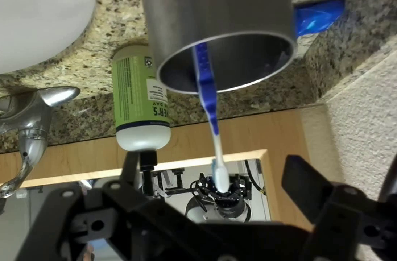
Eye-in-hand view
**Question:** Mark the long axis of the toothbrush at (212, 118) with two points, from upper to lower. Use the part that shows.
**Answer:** (199, 43) and (225, 193)

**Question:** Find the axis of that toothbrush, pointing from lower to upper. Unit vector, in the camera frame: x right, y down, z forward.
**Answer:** (-0.18, -0.94, -0.28)

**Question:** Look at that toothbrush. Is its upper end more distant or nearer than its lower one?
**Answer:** nearer

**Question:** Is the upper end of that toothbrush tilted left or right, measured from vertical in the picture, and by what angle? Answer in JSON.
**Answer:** {"direction": "left", "degrees": 10}

